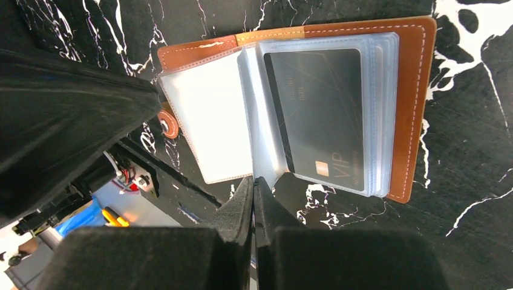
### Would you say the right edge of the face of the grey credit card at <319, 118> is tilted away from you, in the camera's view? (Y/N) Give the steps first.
Normal (right, down, forward): (-0.58, 0.55, -0.60)
Result: N

